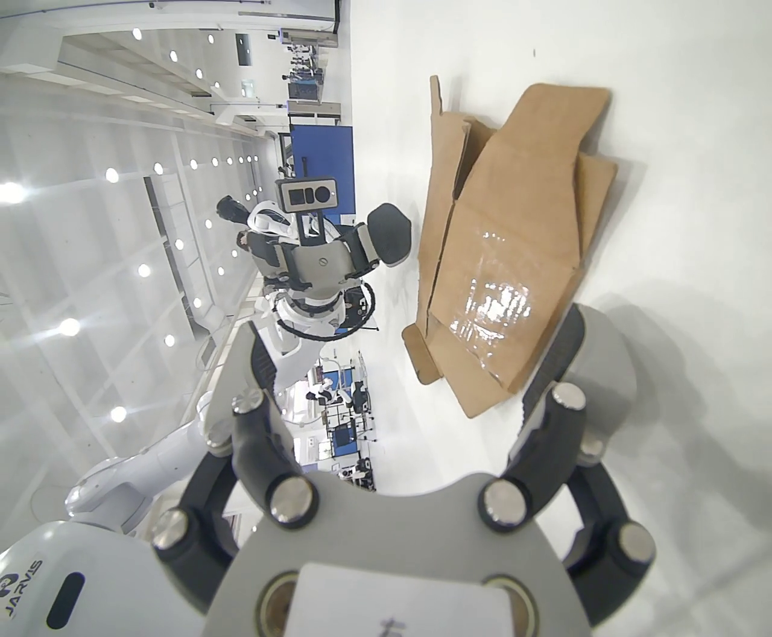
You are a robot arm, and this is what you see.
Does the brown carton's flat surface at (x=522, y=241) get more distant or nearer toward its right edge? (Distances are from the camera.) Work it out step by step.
Normal (right, down, forward): [-0.89, 0.13, -0.43]
Result: Nearer
